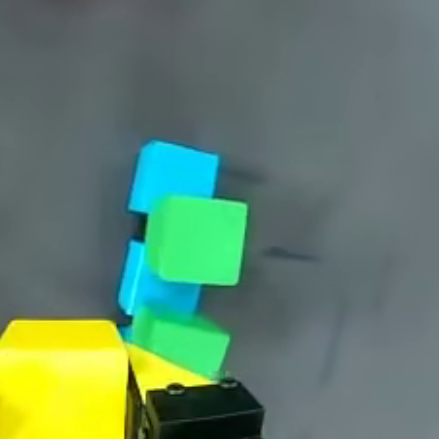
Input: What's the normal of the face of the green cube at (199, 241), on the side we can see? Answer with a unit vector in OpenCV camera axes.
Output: (0.34, 0.04, -0.94)
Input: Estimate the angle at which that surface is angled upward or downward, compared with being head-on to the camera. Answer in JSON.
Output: {"direction": "down", "degrees": 5}
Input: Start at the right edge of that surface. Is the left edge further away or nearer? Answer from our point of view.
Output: nearer
